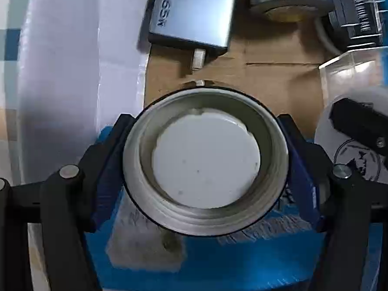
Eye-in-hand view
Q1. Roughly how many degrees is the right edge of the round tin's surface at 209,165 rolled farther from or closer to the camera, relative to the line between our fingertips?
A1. farther by 3 deg

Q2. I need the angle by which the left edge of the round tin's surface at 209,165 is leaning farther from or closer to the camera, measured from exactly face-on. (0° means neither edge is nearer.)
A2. closer by 5 deg

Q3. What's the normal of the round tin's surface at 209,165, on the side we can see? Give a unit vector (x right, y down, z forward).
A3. x=0.03, y=0.01, z=-1.00

